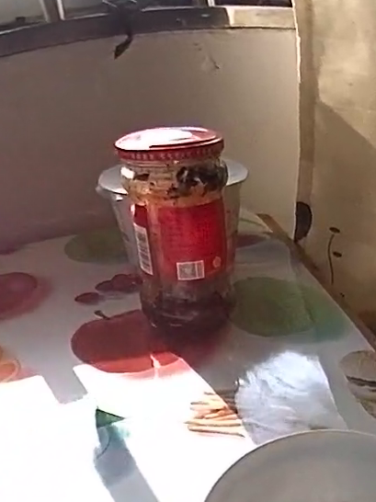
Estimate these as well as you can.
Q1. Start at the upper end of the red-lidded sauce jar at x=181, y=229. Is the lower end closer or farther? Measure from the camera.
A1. farther

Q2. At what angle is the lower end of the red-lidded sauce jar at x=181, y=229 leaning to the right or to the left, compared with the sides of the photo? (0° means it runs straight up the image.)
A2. 7° right

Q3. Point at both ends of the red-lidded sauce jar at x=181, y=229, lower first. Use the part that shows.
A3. x=191, y=334 and x=167, y=126

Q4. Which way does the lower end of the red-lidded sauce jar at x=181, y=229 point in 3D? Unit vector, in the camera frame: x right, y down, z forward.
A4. x=0.07, y=0.92, z=0.39

